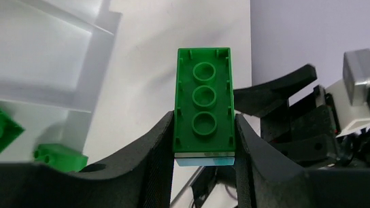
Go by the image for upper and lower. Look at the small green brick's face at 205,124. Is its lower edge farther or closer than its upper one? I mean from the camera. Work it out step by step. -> Normal (right, down, forward): (-0.08, -0.56, -0.83)
Result: closer
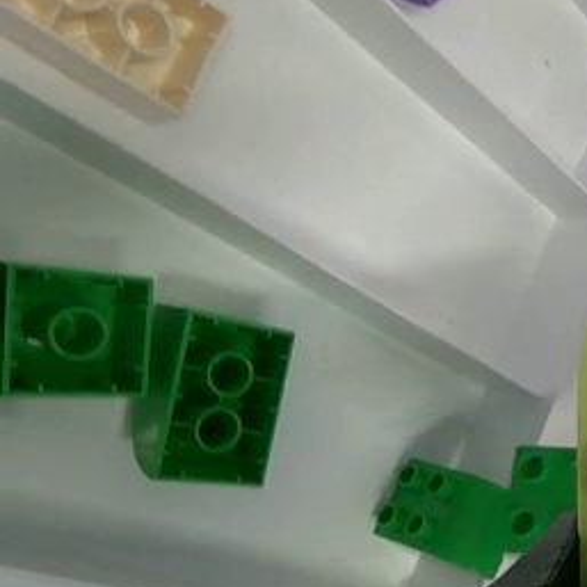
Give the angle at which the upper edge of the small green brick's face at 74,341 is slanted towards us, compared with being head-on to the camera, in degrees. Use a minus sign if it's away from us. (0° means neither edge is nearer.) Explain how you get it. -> Normal (right, down, forward): (0.49, 0.11, -0.87)
Result: 9
